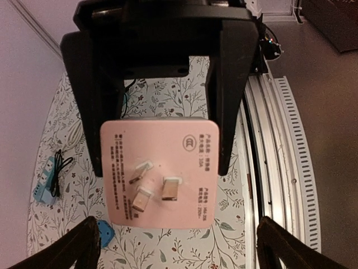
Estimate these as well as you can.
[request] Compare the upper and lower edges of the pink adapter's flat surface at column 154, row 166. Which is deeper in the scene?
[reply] lower
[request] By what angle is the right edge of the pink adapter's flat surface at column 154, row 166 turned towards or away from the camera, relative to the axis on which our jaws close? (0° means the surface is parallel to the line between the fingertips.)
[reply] 2 deg towards
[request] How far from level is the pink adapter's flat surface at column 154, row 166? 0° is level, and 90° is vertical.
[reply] 32 deg
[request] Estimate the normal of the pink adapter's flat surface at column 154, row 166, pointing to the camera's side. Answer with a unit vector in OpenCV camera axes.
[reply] [-0.03, 0.10, -0.99]
